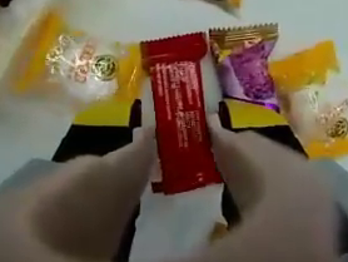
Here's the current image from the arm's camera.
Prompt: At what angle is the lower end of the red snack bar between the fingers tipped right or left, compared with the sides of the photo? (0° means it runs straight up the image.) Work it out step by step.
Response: Ends: lower (192, 192); upper (167, 35)
Result: 9 degrees right

